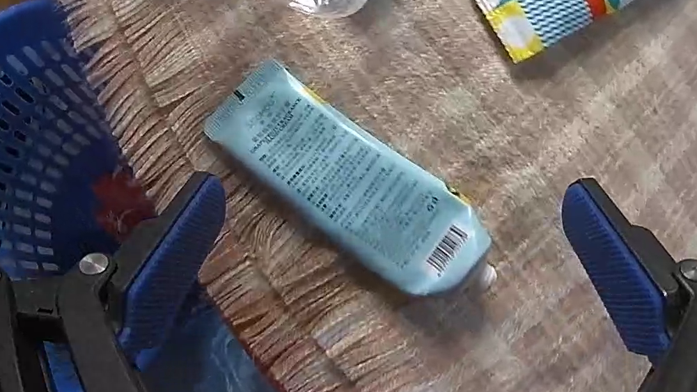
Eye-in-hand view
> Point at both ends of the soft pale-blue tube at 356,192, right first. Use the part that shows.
489,282 and 230,90
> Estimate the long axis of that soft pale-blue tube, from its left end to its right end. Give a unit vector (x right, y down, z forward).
(0.79, 0.60, -0.16)
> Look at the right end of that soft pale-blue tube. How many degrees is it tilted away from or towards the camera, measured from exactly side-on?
10° towards the camera.
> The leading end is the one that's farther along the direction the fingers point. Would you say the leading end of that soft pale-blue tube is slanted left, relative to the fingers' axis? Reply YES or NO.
YES
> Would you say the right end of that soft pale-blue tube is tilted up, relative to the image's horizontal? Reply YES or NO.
NO
